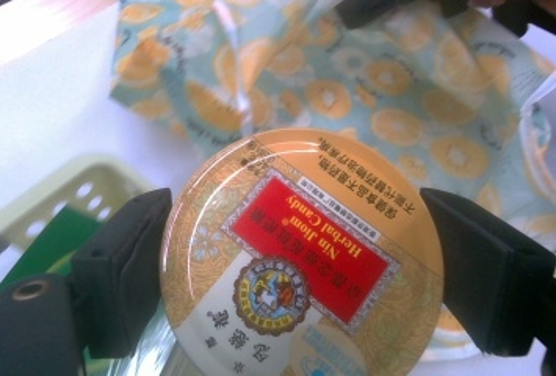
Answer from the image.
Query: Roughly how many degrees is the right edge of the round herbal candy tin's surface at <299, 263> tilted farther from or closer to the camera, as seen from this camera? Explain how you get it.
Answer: Normal (right, down, forward): (0.04, -0.26, -0.97)
Result: 6 degrees farther
